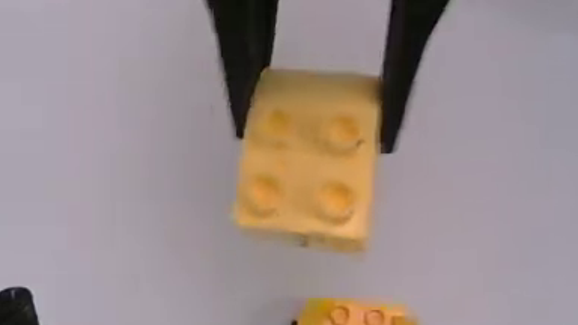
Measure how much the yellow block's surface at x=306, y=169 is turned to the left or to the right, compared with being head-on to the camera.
left by 5 degrees
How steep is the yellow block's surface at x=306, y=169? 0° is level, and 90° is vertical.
10 degrees
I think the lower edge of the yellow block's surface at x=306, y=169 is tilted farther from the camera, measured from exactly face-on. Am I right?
no
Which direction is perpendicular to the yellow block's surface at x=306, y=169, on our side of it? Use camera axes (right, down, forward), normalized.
(-0.11, -0.33, -0.94)
